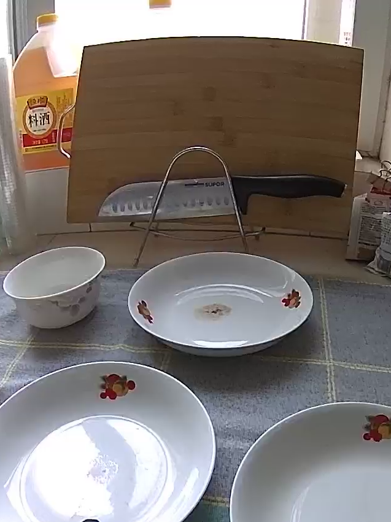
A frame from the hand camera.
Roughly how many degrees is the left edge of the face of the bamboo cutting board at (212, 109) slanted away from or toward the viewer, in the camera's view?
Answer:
8° away
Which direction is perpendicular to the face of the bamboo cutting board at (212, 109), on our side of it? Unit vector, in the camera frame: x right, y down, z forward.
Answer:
x=-0.16, y=0.08, z=-0.98
